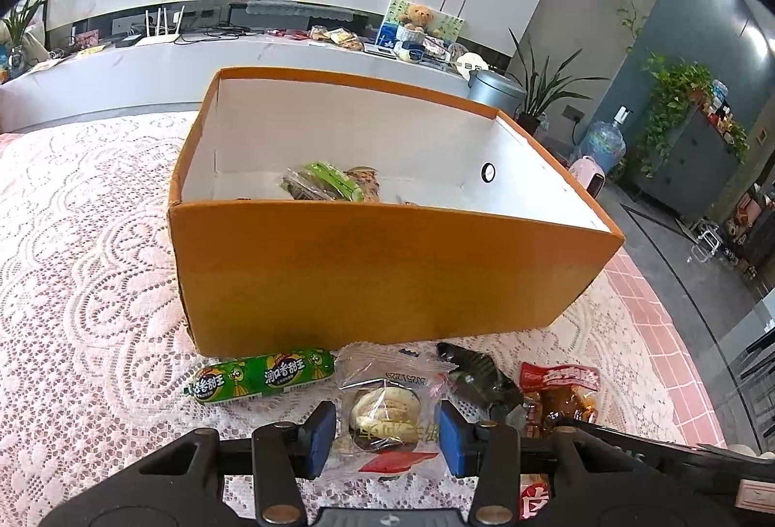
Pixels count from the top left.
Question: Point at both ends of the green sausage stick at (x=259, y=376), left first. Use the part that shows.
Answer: (x=183, y=390) and (x=335, y=361)

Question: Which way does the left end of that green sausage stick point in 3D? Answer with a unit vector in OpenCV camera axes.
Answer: x=-0.88, y=0.08, z=-0.46

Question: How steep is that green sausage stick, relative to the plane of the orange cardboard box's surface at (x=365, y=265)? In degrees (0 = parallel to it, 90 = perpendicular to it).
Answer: 6 degrees

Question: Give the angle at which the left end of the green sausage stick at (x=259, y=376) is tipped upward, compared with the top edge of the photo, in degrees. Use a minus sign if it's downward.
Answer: -11

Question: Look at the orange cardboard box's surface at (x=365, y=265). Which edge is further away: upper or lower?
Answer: the lower edge

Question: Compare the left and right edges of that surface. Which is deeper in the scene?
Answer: the right edge

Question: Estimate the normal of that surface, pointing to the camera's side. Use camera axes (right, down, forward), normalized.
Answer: x=0.28, y=0.71, z=-0.65

